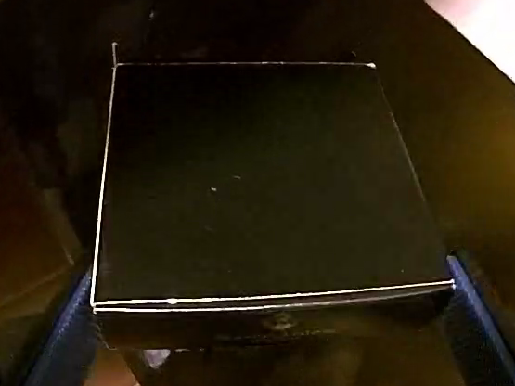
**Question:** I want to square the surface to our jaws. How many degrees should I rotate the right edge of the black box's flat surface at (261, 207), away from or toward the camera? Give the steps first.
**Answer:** Normal (right, down, forward): x=0.08, y=-0.56, z=-0.82
Line between the fingertips: x=1.00, y=0.01, z=-0.02
Result: turn it toward the camera by 5°

